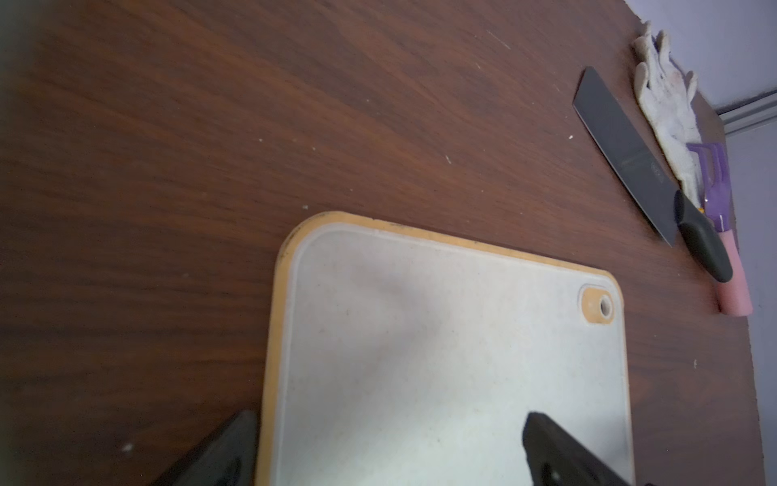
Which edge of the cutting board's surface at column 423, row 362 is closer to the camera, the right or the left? The left edge.
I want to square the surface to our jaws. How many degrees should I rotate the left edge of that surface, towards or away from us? Turn it away from us by 27°.
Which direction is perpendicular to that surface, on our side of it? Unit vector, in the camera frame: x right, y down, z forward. (0.45, -0.18, -0.88)
